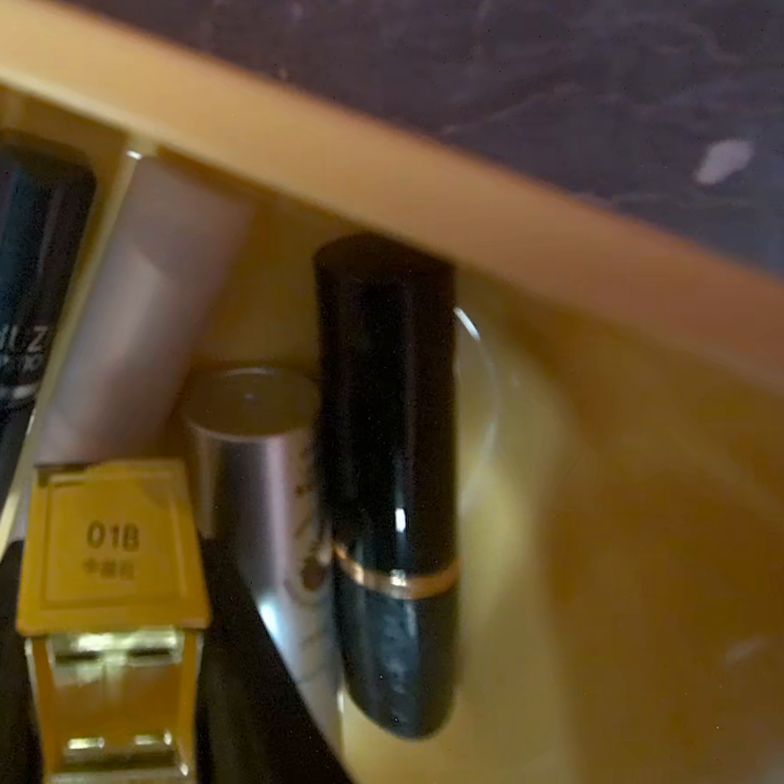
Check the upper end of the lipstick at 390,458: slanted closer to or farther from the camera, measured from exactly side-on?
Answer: closer
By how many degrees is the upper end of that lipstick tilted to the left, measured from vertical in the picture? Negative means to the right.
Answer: 3
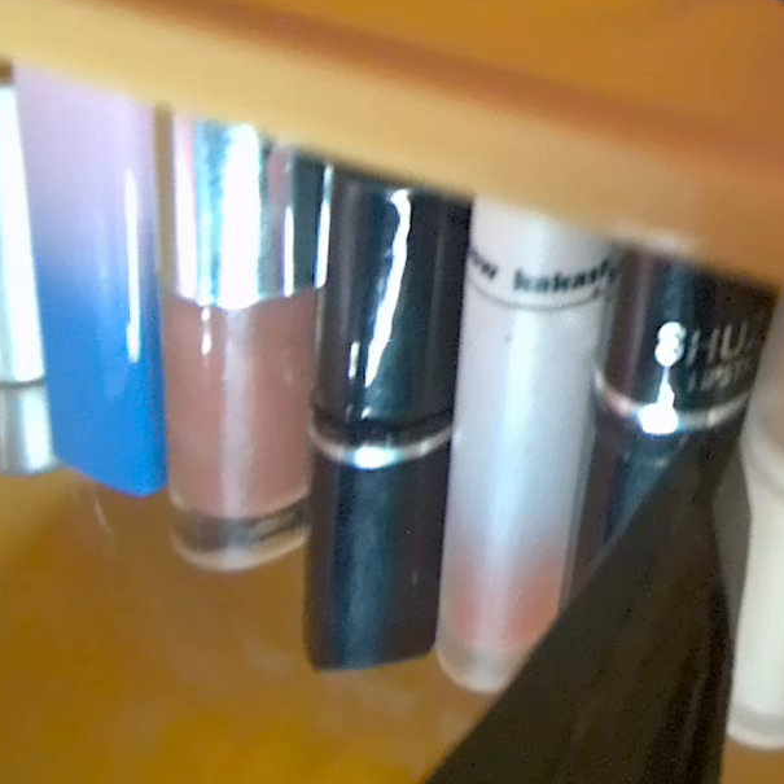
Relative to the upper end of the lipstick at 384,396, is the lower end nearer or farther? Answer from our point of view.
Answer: farther
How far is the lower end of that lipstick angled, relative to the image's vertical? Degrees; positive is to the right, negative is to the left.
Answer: -3
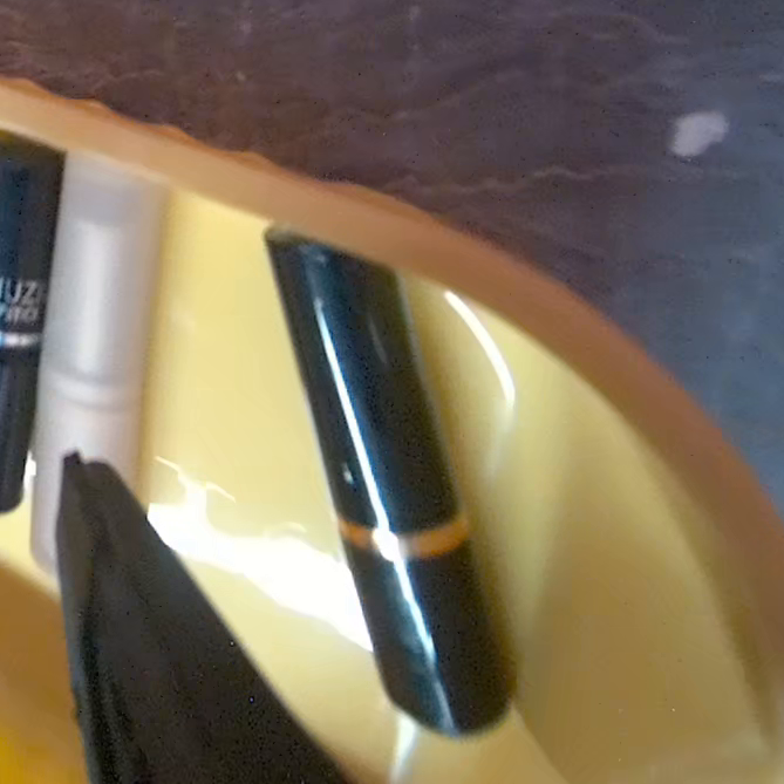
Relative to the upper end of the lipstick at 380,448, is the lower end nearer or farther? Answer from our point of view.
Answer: farther
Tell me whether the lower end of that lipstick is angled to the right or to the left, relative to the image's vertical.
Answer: right
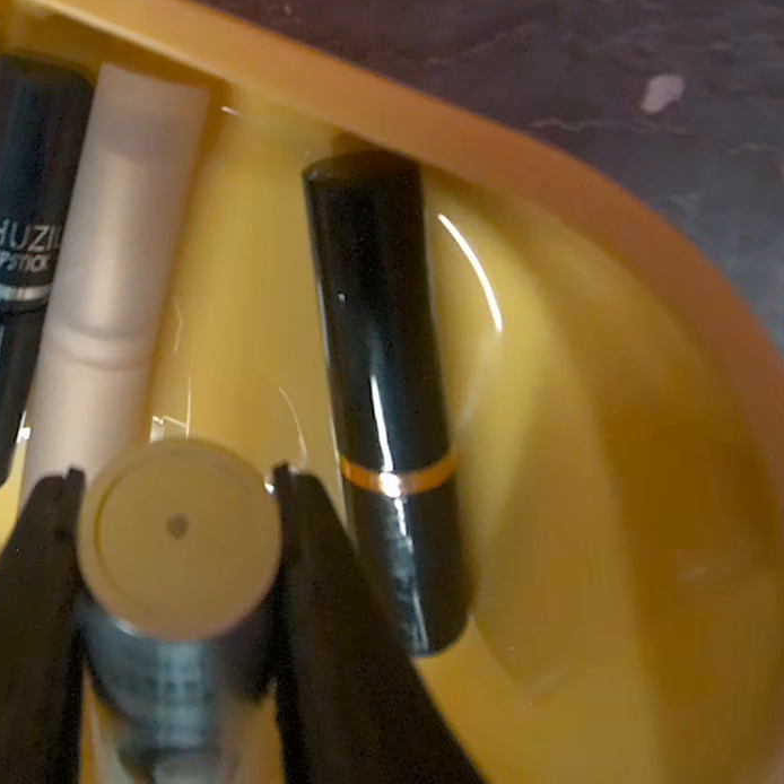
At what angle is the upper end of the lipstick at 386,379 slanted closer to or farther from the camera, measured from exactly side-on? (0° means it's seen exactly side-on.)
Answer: 28° closer
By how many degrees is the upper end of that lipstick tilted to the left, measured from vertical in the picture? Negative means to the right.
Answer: 7
